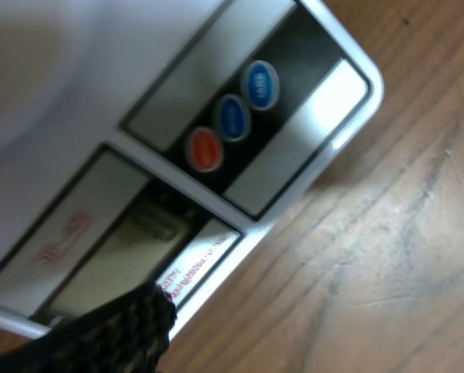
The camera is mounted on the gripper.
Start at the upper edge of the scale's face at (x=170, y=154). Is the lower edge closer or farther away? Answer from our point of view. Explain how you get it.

Normal (right, down, forward): [0.05, 0.33, -0.94]
Result: farther away

